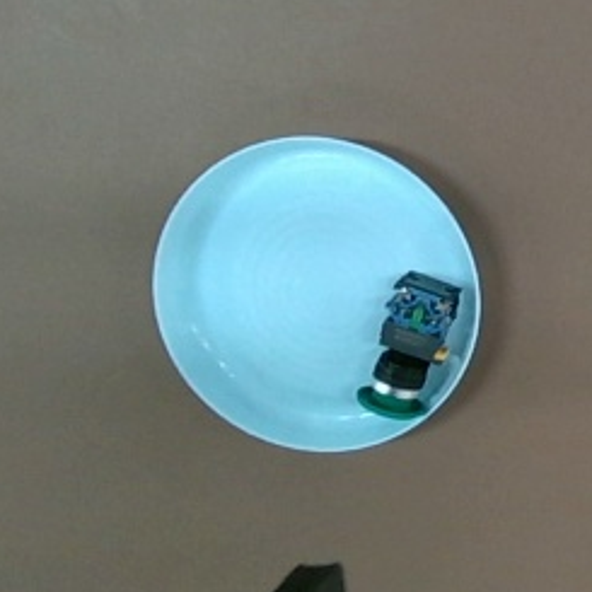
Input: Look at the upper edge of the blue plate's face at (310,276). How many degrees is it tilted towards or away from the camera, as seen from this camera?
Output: towards by 14 degrees
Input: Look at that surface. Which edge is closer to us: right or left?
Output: right
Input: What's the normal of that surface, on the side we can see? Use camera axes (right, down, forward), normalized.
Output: (-0.36, 0.24, -0.90)
